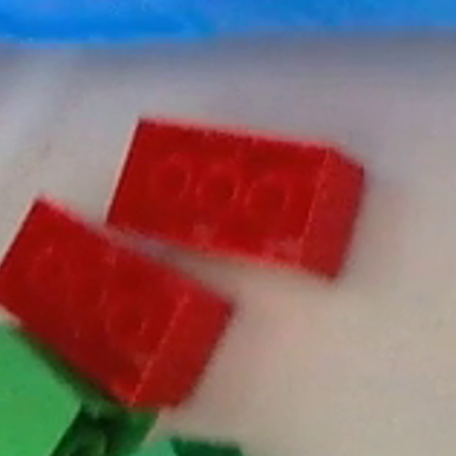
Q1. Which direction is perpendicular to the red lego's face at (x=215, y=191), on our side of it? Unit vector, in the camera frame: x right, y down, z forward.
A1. (-0.52, -0.24, -0.82)

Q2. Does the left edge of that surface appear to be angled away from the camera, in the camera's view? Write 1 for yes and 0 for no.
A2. 1

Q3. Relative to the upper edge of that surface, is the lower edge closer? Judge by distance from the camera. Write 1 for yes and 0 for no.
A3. 1

